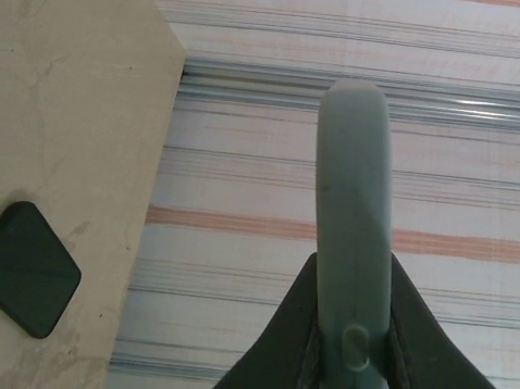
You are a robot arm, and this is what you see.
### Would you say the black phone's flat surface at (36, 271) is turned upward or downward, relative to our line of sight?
downward

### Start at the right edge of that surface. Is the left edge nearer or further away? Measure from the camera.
nearer

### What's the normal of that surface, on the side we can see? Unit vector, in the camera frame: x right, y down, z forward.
(0.97, 0.16, -0.20)

